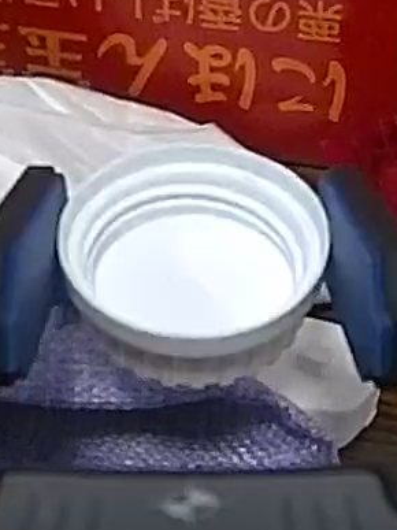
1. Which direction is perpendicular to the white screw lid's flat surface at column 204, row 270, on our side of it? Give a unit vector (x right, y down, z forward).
(-0.07, -0.53, -0.85)
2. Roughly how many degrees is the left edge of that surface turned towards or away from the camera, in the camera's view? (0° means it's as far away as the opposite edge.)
4° away
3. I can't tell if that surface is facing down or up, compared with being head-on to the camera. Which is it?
Up
